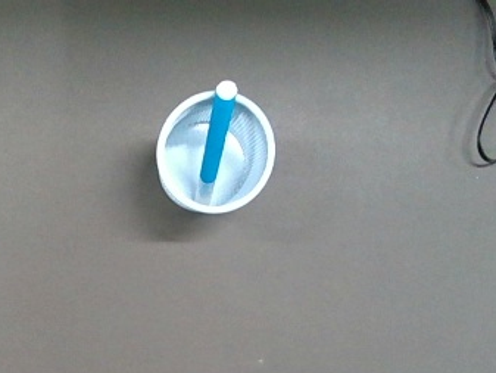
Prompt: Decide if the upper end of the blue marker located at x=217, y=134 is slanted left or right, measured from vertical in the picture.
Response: Right

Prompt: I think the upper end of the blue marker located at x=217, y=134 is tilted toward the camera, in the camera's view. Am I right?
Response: Yes

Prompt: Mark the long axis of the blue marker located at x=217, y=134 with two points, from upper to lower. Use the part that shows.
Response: x=228, y=81 and x=206, y=183

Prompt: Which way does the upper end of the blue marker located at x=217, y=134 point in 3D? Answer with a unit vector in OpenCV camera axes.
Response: x=0.18, y=-0.63, z=-0.76

